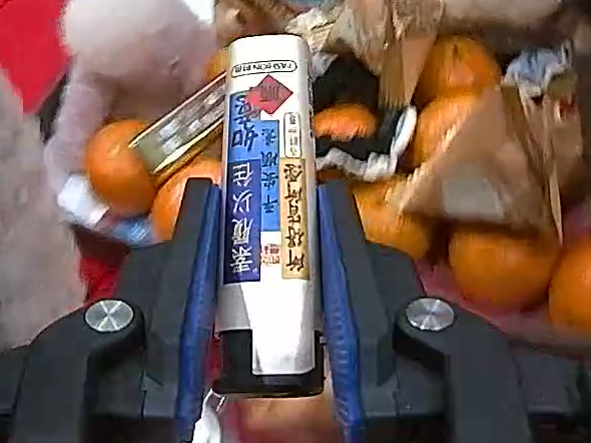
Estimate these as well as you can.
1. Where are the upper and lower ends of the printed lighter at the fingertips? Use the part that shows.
[272, 35] and [270, 395]
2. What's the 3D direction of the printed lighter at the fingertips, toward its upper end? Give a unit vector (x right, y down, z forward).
(-0.01, -0.92, 0.38)
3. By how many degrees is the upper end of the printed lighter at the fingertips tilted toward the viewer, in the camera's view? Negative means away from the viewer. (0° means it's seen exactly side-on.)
-25
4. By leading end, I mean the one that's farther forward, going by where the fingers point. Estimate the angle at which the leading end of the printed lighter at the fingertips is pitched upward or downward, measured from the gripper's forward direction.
Up by 36°
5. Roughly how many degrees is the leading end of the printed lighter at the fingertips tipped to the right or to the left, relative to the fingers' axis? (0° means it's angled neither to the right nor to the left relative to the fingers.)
Right by 1°
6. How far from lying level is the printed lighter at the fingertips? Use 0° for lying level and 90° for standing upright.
8°
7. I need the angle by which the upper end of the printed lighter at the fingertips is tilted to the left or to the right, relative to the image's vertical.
0°
